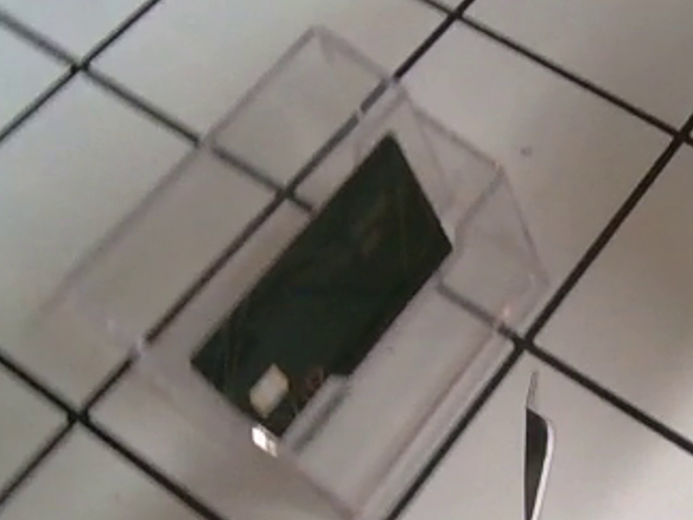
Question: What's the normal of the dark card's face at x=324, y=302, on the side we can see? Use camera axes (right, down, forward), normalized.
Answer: [0.57, 0.16, -0.80]

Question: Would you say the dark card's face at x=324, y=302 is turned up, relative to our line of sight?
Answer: no

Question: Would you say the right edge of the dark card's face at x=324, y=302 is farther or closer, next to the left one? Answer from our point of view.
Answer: farther

